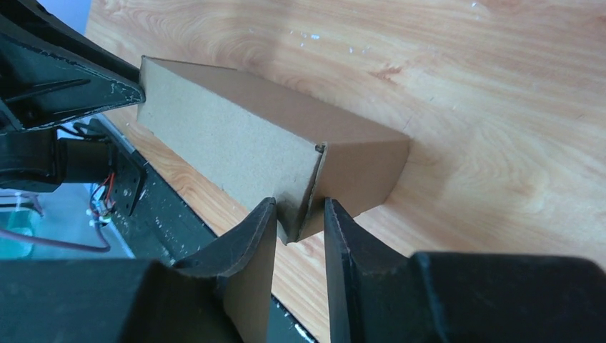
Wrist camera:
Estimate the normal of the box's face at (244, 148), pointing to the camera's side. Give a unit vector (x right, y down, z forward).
[-0.62, 0.03, -0.78]
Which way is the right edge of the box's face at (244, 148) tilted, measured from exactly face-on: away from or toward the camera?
toward the camera
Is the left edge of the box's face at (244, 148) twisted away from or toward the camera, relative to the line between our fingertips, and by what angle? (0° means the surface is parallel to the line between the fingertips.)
38° away from the camera
